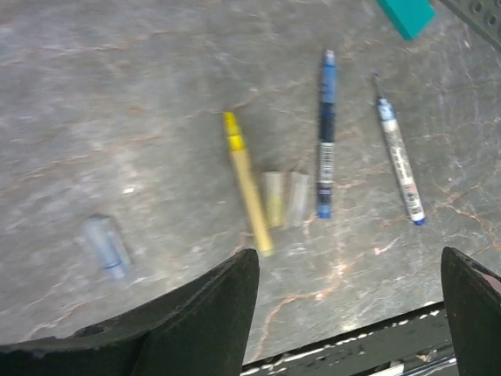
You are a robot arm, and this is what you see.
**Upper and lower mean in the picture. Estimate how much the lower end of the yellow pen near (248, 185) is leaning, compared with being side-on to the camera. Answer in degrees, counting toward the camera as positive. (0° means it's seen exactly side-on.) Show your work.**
Ends: lower (267, 255); upper (228, 111)
Axis, upper to lower (right, down, forward): (0.25, 0.95, 0.21)
Result: -12

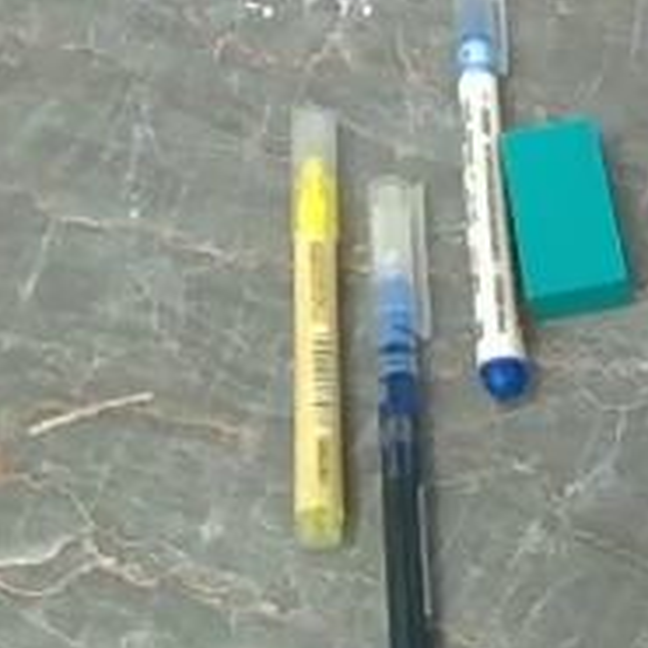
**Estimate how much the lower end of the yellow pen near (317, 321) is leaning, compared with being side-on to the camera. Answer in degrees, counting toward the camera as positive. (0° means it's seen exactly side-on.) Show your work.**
Ends: lower (321, 545); upper (314, 109)
Axis, upper to lower (right, down, forward): (0.02, 0.86, -0.51)
Result: 32

